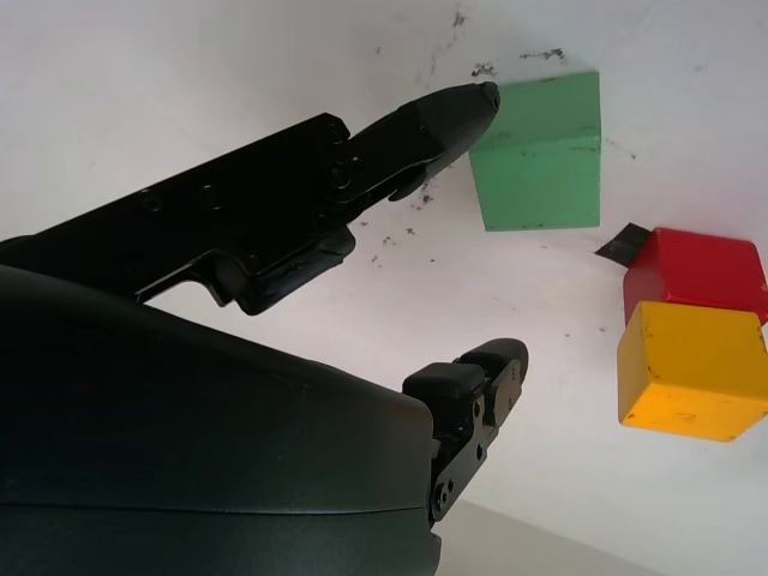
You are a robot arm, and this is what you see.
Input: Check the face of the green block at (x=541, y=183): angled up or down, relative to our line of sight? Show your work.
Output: Normal (right, down, forward): x=-0.23, y=0.77, z=-0.59
Result: down
